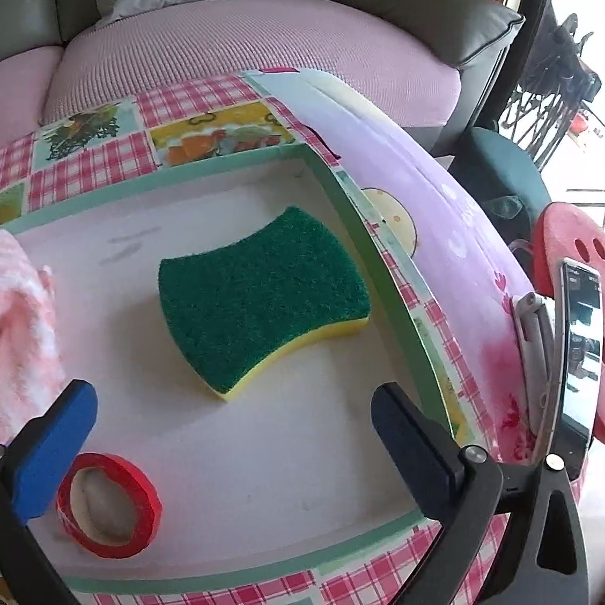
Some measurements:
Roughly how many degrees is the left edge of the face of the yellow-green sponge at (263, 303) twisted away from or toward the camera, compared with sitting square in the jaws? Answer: away by 3°
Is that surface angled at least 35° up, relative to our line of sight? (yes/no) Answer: no
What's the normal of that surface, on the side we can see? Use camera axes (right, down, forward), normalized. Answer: x=0.15, y=-0.39, z=-0.91
